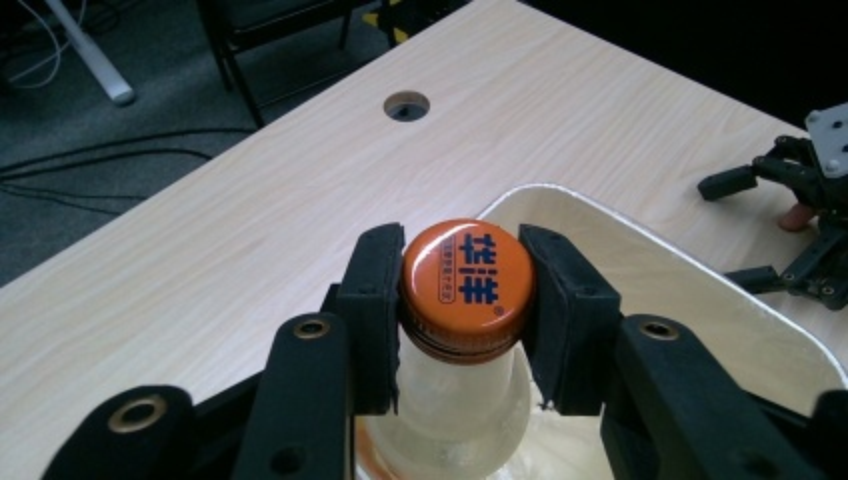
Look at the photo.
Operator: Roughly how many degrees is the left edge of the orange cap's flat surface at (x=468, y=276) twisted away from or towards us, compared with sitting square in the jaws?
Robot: 1° towards.
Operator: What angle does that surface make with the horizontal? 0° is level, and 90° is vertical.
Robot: 4°.
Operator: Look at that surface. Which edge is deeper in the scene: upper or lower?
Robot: Upper.
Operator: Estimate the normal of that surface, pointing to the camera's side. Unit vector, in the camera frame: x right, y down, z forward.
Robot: (0.02, -0.59, -0.81)
